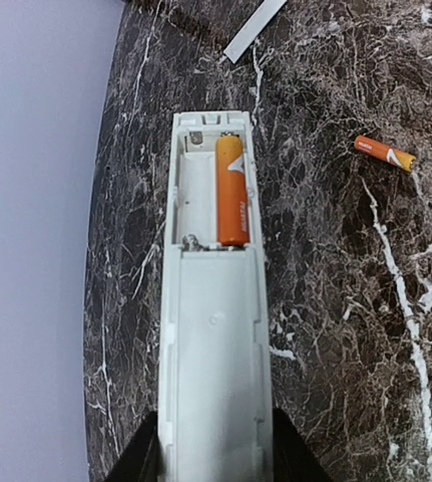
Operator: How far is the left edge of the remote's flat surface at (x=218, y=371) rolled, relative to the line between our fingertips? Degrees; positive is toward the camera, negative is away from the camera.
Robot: -3
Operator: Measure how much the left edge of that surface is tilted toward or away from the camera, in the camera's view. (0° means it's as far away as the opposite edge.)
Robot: away by 2 degrees
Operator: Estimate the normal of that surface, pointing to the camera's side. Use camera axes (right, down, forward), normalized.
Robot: (-0.05, -0.45, -0.89)
